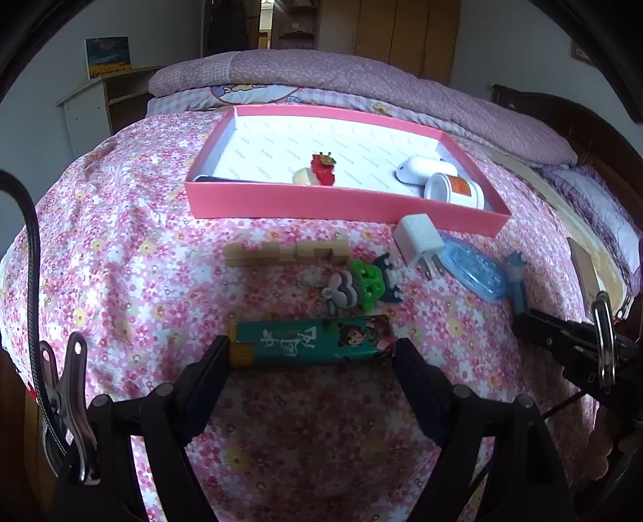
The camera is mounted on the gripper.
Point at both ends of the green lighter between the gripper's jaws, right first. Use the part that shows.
[395, 335] and [229, 345]
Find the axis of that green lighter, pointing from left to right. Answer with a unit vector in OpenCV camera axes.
(1.00, -0.05, 0.05)
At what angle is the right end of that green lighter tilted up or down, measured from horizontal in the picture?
3 degrees up
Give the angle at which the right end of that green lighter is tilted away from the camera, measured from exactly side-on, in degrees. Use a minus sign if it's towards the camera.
0
